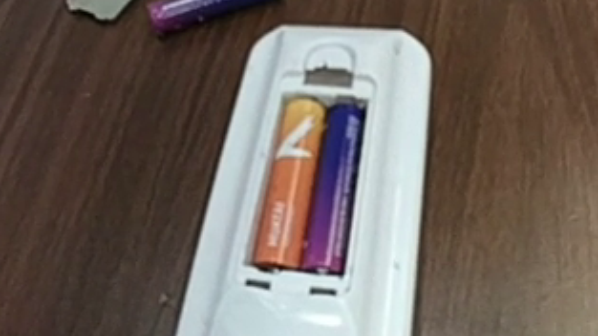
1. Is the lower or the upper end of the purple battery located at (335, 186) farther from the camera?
upper
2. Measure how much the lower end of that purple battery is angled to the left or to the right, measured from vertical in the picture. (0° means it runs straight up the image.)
left by 9°
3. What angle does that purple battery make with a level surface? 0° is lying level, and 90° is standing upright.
1°
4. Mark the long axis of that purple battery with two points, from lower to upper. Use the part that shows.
(322, 273) and (349, 99)
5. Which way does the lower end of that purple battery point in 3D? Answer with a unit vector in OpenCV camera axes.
x=-0.17, y=0.86, z=-0.48
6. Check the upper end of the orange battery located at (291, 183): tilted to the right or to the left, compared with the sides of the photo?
right
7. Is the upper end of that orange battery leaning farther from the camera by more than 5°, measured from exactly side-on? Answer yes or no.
yes
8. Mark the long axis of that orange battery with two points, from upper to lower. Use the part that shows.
(310, 99) and (273, 268)
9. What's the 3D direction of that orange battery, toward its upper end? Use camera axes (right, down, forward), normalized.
x=0.19, y=-0.86, z=0.47
